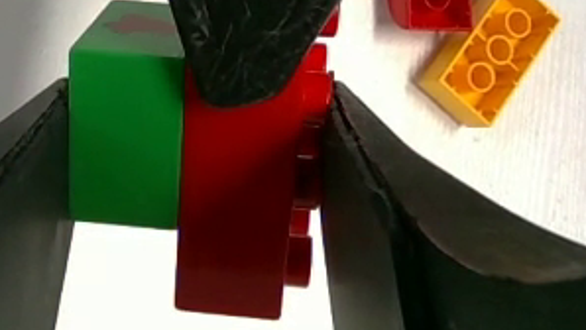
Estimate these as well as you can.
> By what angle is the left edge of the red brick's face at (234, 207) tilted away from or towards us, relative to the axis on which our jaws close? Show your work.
Normal (right, down, forward): (0.02, 0.46, -0.89)
Line between the fingertips: (1.00, 0.00, 0.08)
Result: 3 degrees away
